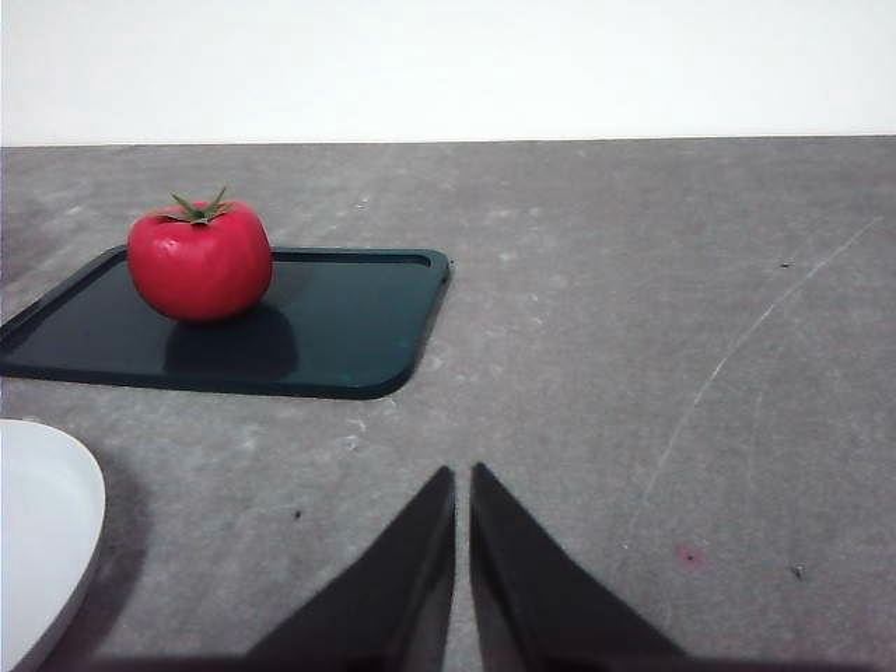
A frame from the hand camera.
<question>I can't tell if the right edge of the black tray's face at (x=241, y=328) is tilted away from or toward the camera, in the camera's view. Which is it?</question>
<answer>toward the camera</answer>
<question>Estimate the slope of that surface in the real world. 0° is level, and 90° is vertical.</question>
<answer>1 degree</answer>
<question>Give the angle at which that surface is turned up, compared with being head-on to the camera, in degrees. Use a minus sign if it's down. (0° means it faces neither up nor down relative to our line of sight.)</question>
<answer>61</answer>
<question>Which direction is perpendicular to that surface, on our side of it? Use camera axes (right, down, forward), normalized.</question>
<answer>(-0.07, -0.84, -0.54)</answer>
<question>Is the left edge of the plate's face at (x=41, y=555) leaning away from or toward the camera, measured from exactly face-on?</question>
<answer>away from the camera</answer>
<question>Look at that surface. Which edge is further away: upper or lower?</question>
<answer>the upper edge</answer>
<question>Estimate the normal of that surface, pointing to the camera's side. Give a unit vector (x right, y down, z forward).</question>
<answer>(-0.11, -0.81, -0.57)</answer>
